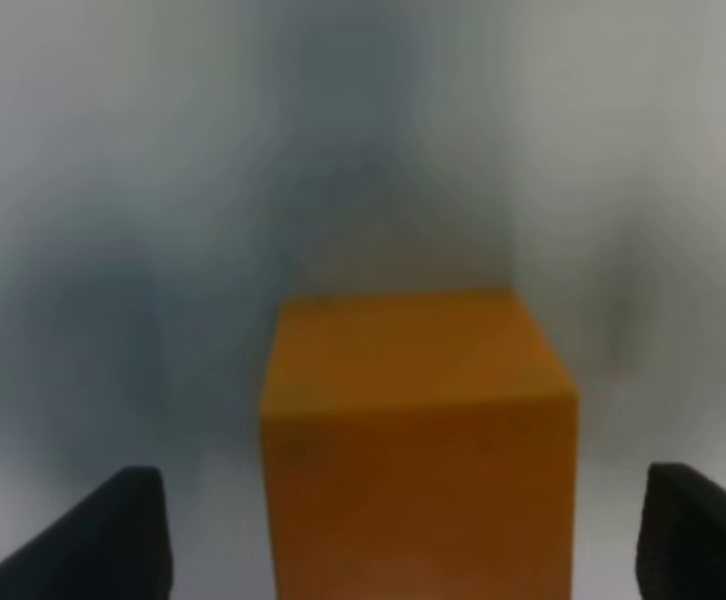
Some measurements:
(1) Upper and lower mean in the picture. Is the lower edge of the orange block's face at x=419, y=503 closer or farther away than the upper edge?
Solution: farther away
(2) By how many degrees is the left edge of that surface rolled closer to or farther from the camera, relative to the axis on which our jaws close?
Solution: 3 deg closer
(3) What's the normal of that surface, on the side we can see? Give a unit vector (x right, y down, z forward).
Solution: [0.02, 0.27, -0.96]
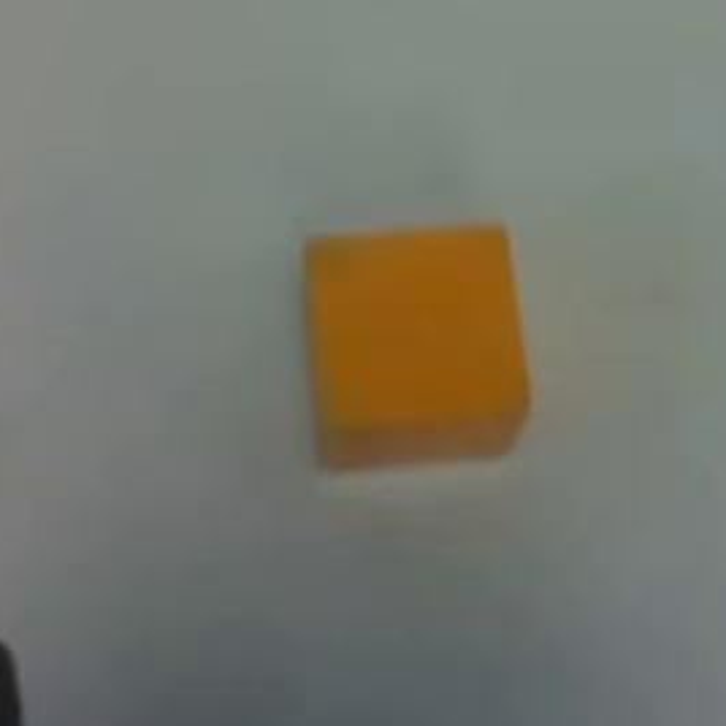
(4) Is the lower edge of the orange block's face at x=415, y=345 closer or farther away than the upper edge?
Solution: closer
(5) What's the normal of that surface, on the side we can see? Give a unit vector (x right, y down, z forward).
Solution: [0.03, -0.33, -0.95]
